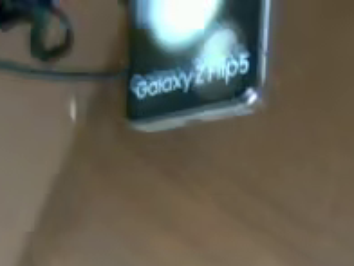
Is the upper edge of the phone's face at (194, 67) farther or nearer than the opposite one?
Farther.
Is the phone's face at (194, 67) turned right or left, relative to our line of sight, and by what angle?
Left by 46 degrees.
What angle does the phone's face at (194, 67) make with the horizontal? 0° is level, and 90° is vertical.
15 degrees.
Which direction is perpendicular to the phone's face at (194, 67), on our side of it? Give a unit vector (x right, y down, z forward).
x=-0.70, y=-0.26, z=-0.67
